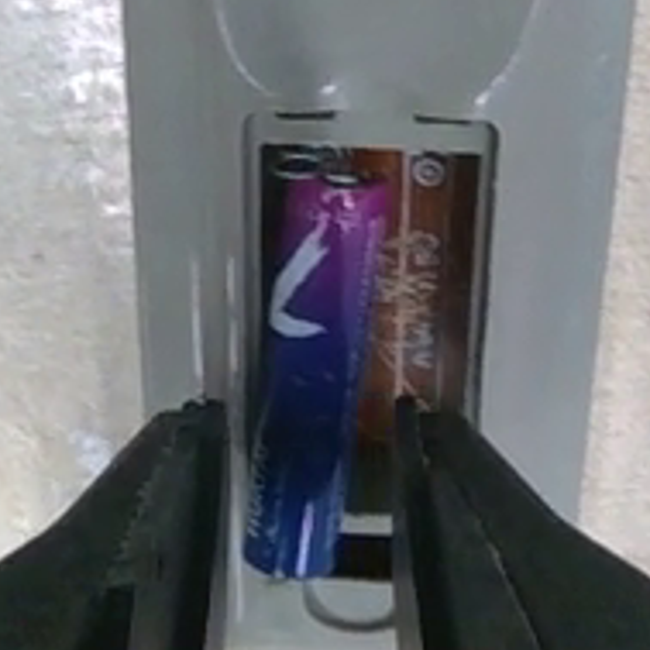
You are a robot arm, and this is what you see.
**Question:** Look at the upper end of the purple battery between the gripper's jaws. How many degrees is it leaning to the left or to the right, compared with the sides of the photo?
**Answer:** Right by 7°.

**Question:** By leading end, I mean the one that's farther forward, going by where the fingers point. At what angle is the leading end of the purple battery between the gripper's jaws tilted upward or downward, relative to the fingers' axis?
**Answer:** Up by 59°.

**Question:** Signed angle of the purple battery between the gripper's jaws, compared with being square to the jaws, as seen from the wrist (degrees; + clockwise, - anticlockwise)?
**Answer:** 8

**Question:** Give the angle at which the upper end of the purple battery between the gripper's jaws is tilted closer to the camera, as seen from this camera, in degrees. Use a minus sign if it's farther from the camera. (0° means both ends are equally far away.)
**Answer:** 26

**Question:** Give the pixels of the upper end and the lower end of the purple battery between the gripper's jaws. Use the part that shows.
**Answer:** (336, 176) and (285, 577)

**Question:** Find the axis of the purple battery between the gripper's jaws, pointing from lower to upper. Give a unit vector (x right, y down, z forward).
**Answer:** [0.12, -0.91, -0.40]

